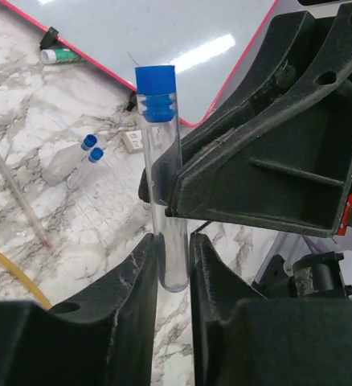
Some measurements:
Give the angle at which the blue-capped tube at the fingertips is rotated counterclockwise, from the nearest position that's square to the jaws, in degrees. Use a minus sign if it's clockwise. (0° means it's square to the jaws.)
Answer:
4
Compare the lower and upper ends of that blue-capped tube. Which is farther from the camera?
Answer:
Lower
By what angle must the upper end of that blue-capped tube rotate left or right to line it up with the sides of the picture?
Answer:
Turn it 6° right
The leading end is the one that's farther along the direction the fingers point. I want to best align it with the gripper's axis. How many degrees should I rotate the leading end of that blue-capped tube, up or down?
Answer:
Turn it 62° down
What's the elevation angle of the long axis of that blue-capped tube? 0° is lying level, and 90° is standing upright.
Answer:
38°
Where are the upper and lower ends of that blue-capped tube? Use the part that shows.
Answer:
<152, 66> and <174, 292>
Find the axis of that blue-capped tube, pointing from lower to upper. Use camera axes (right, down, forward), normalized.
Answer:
x=-0.08, y=-0.93, z=-0.36
